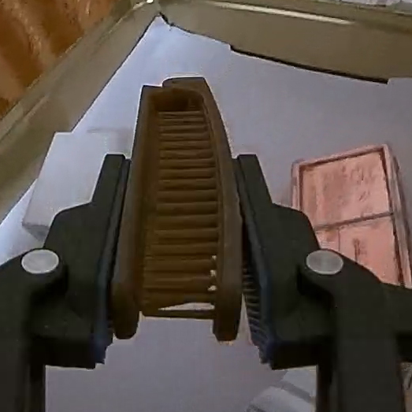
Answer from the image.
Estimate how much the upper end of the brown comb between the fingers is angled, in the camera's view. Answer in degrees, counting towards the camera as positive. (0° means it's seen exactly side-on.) -43
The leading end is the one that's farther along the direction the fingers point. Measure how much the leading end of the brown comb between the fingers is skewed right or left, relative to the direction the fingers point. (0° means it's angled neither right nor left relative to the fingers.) Right by 1°
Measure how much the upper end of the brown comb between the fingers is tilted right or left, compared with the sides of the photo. Right by 1°
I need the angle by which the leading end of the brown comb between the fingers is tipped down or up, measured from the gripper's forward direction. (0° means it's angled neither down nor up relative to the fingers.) Up by 16°
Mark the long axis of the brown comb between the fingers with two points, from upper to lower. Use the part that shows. (180,77) and (177,340)
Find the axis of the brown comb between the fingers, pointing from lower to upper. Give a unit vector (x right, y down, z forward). [-0.03, -0.76, 0.65]
